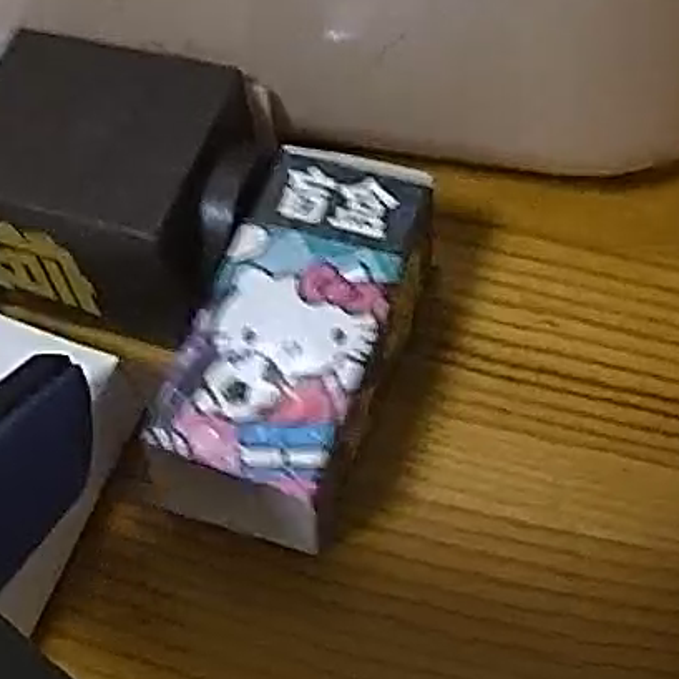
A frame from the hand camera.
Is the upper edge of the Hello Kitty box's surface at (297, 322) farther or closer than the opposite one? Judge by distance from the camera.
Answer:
Farther.
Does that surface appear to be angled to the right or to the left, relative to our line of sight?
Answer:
To the left.
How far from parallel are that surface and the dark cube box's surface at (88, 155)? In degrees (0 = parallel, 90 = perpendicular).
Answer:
2 degrees.
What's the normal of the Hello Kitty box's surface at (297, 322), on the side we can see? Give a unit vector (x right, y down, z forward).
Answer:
(-0.13, -0.52, -0.85)
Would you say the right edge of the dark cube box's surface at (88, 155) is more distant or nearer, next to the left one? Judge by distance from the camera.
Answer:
Nearer.
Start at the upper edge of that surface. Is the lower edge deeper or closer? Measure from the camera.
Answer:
Closer.
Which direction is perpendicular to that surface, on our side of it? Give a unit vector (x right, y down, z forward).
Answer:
(-0.12, -0.49, -0.86)
